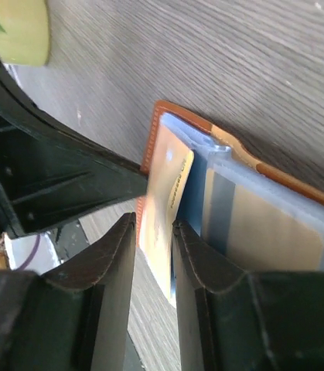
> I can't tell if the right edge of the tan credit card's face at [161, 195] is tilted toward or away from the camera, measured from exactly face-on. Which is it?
toward
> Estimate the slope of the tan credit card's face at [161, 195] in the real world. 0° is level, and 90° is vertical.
14°
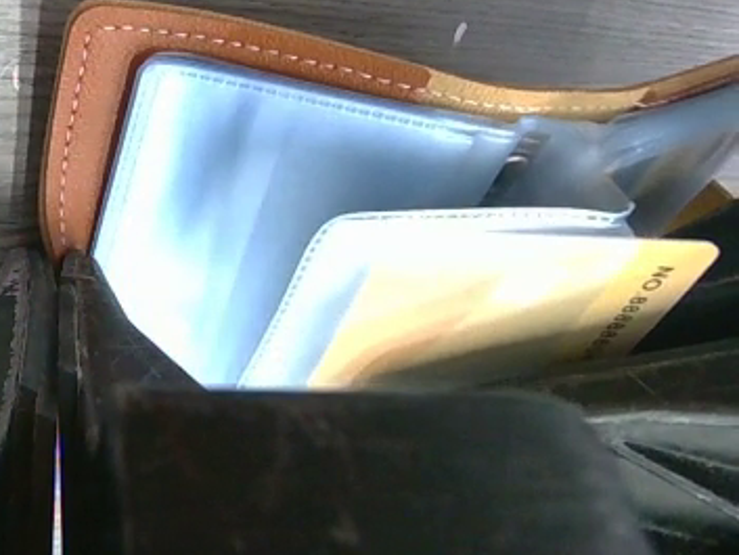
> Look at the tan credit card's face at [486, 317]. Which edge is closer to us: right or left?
left
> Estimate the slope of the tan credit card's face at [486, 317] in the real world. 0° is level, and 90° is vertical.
33°
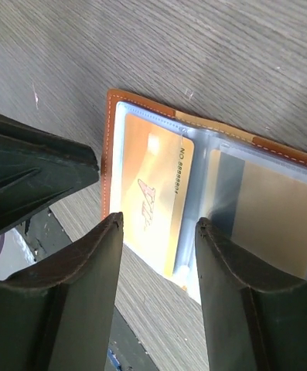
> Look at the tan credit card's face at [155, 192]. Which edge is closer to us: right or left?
right
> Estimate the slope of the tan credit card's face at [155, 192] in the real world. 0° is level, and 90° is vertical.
3°
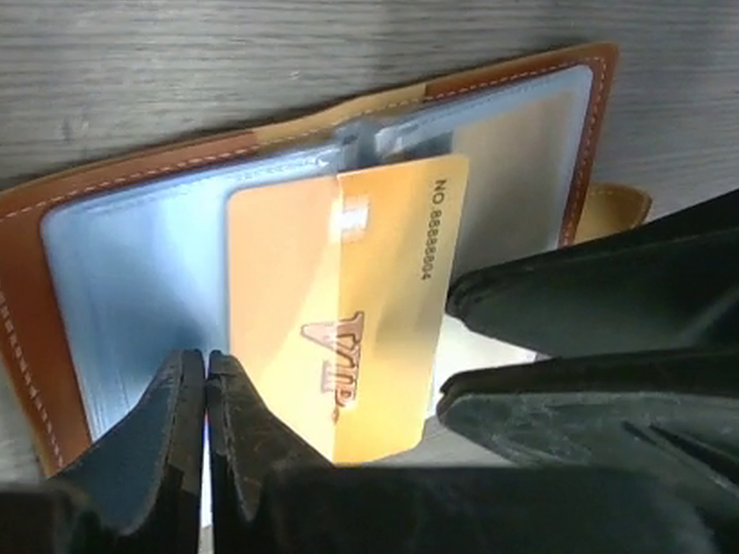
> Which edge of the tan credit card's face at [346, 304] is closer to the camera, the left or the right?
left
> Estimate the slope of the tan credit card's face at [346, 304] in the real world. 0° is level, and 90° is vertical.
5°
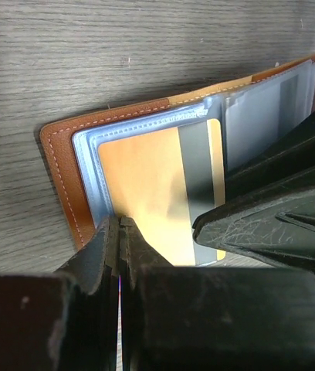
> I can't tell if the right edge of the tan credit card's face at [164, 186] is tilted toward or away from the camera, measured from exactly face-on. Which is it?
away
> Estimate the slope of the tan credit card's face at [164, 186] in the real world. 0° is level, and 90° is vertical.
14°
